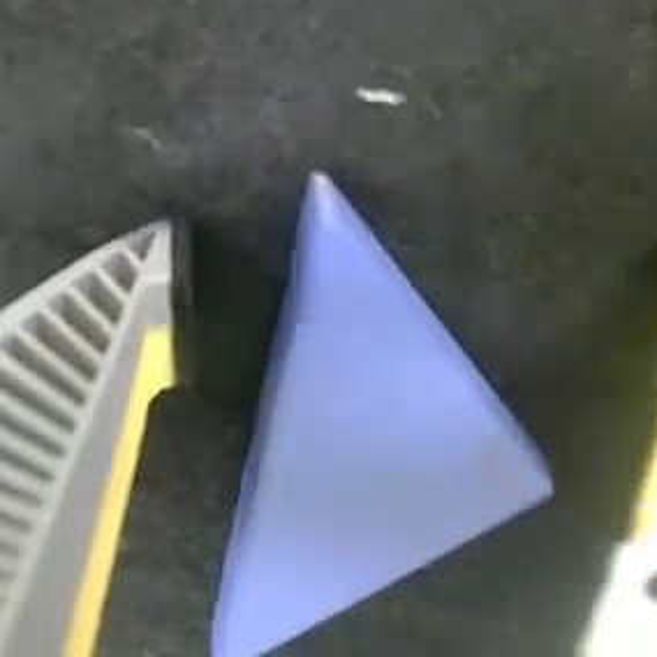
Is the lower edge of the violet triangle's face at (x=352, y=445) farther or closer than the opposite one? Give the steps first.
Normal (right, down, forward): x=0.11, y=0.59, z=-0.80
Result: Farther.

